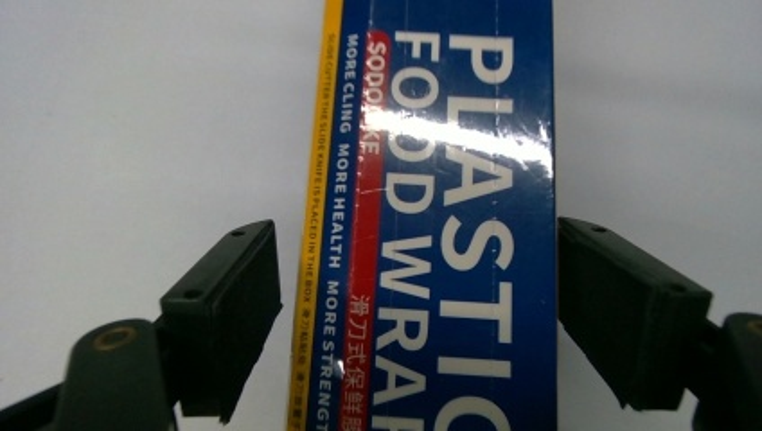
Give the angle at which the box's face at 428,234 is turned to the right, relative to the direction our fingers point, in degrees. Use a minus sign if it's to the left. -6
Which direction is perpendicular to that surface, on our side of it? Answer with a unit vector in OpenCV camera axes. x=-0.08, y=-0.18, z=-0.98
